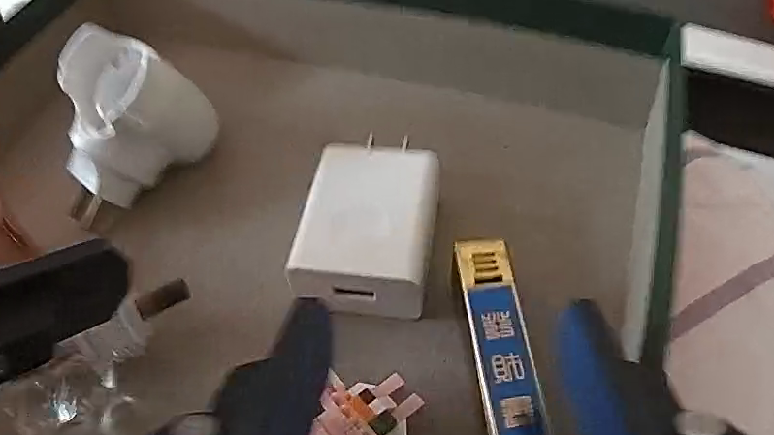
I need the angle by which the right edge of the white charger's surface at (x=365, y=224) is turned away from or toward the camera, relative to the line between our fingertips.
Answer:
2° toward the camera
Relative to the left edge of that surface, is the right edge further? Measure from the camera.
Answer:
nope
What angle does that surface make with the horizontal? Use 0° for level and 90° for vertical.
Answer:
1°
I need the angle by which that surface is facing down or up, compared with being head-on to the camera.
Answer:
37° up
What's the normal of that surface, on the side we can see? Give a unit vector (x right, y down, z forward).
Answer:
(-0.10, -0.60, -0.79)
